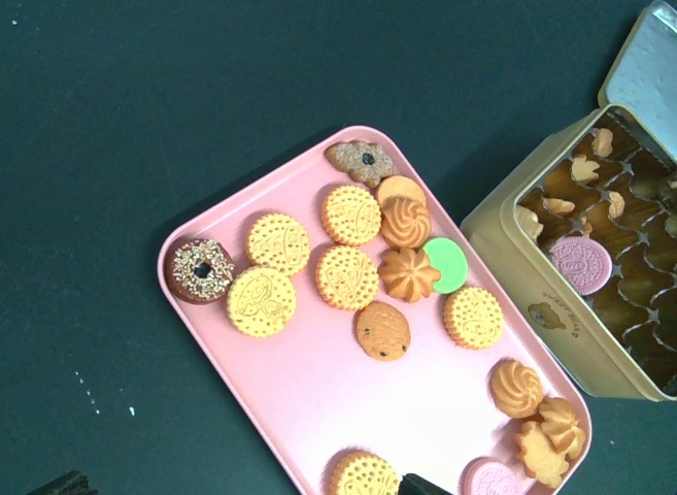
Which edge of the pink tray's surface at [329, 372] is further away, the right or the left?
right
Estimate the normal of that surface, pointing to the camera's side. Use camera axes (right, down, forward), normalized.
(0.42, -0.19, -0.89)
